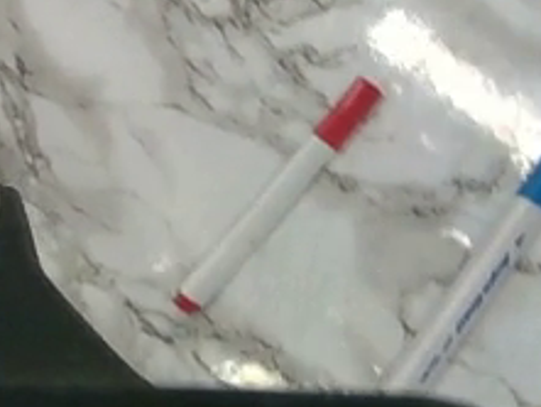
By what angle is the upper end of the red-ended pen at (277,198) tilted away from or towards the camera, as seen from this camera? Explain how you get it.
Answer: Ends: upper (373,83); lower (182,310)
Axis, lower to upper (right, down, forward): x=0.63, y=-0.77, z=-0.09
Result: Towards the camera by 5 degrees
